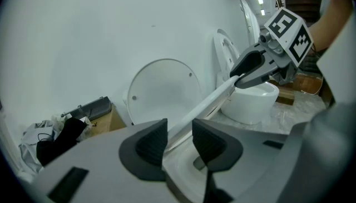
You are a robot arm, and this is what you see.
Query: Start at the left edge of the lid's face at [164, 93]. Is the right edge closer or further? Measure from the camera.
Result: further
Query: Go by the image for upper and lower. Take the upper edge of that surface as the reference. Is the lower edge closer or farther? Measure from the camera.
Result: farther
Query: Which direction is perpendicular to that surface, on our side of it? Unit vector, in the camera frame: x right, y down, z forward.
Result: x=0.53, y=0.26, z=-0.81
